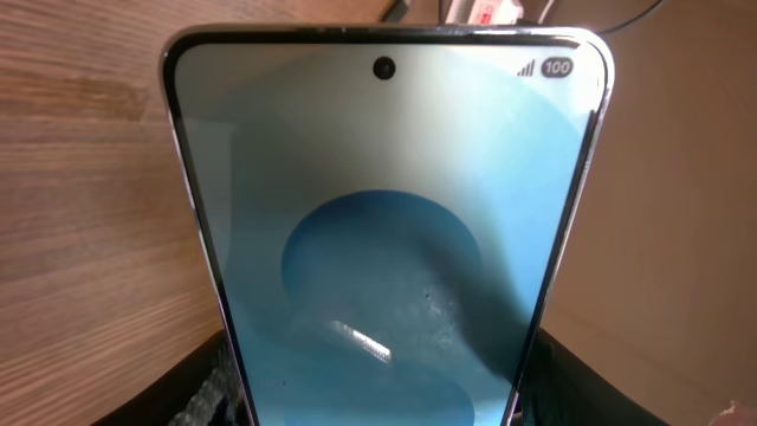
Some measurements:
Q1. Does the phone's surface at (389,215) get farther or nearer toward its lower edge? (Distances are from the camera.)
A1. farther

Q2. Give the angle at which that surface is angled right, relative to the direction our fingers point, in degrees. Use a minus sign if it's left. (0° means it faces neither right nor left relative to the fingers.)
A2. -1

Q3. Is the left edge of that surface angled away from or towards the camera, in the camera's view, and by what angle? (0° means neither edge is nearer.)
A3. 0 deg

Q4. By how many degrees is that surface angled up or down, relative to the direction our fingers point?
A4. 0 deg

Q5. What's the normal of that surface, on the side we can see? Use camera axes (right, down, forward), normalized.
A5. [-0.02, 0.44, -0.90]

